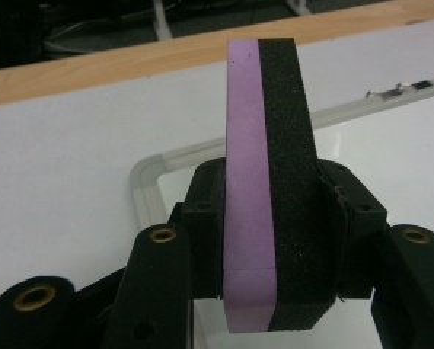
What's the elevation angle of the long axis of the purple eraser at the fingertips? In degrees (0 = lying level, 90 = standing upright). 10 degrees
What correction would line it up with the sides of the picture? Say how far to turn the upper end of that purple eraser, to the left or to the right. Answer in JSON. {"turn": "right", "degrees": 1}
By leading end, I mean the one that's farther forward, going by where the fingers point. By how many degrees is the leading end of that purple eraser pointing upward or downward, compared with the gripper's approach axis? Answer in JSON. {"direction": "up", "degrees": 42}
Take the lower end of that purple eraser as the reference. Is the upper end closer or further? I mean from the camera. Further
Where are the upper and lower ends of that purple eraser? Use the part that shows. <247, 40> and <250, 332>
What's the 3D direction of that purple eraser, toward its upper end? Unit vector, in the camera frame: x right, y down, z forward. (0.04, -0.86, 0.50)
